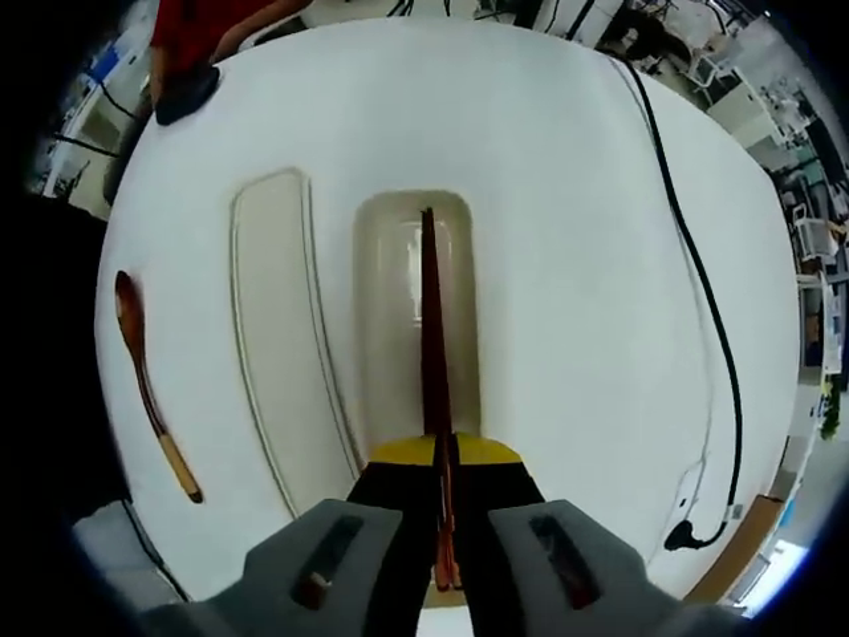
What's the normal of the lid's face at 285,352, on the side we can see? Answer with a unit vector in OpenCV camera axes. (0.02, -0.06, -1.00)
